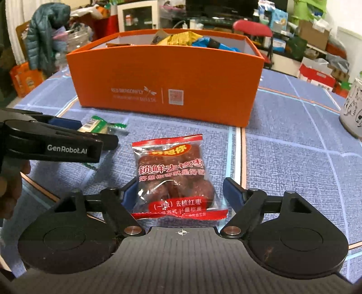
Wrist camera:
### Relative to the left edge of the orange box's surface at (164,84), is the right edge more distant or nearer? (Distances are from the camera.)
Nearer.

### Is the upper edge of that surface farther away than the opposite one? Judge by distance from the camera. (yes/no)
No.

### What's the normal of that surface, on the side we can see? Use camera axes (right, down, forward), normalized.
[-0.22, 0.72, -0.66]

